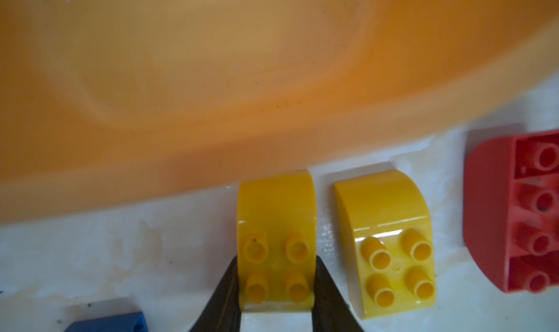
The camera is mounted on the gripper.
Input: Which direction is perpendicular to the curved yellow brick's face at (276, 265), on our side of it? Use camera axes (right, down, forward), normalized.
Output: x=0.01, y=0.07, z=-1.00
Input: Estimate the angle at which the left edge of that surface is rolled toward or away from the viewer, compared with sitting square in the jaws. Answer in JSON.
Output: {"direction": "away", "degrees": 1}
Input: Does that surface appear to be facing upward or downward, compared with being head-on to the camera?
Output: down
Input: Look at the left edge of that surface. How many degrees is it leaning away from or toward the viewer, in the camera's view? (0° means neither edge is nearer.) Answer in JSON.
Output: {"direction": "none", "degrees": 0}
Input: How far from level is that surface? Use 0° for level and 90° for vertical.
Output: 11°
